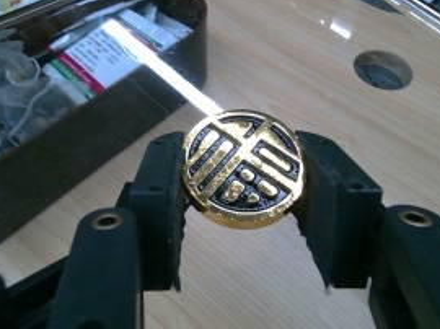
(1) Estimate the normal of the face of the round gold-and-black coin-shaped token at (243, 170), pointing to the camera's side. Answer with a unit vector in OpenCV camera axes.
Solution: [-0.05, -0.49, -0.87]
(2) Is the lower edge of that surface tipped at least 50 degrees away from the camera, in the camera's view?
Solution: no
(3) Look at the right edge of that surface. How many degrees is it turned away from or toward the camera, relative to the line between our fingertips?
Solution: 5 degrees toward the camera
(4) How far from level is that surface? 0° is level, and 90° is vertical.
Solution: 4 degrees
